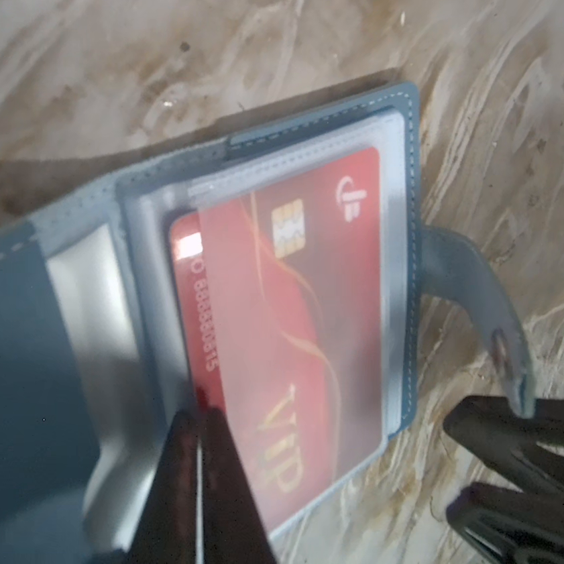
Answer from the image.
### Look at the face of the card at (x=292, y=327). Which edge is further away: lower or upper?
lower

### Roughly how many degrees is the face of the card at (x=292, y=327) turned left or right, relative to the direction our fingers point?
right by 31 degrees

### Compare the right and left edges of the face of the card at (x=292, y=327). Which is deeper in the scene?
right

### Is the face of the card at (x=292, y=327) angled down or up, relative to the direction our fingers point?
up

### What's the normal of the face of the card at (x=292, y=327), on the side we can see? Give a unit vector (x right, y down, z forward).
x=0.66, y=0.33, z=-0.68

